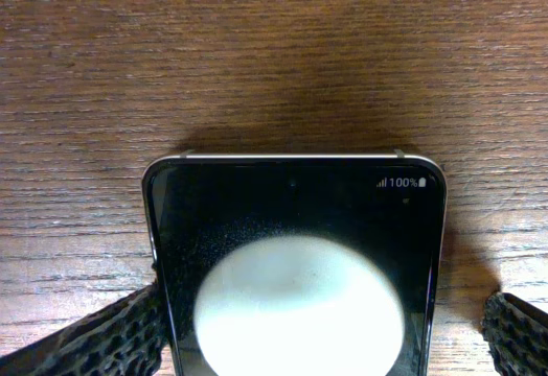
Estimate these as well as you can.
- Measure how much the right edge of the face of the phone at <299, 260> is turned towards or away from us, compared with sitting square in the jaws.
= Away by 1 degree
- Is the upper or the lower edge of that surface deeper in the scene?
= Lower
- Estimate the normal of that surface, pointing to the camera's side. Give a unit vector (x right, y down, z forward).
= (-0.16, 0.23, -0.96)
